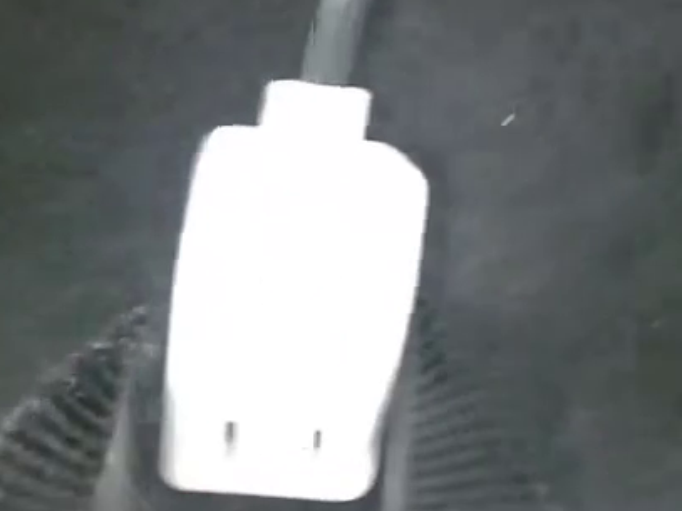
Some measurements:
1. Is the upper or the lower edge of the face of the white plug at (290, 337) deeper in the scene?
The lower edge.
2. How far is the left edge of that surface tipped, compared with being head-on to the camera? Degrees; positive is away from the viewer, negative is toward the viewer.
-6
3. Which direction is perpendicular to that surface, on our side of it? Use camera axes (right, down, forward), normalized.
x=0.16, y=0.29, z=-0.95
